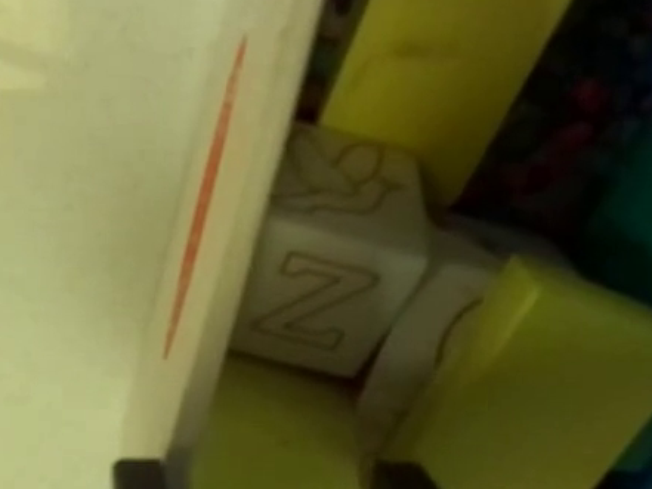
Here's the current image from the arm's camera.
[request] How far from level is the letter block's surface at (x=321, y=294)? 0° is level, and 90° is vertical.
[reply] 15 degrees
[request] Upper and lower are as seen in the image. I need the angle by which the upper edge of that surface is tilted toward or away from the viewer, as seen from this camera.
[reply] 36 degrees toward
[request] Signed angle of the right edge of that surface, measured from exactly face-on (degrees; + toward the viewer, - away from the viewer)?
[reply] -7
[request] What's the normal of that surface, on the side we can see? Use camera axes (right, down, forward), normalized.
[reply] [0.11, 0.55, -0.83]
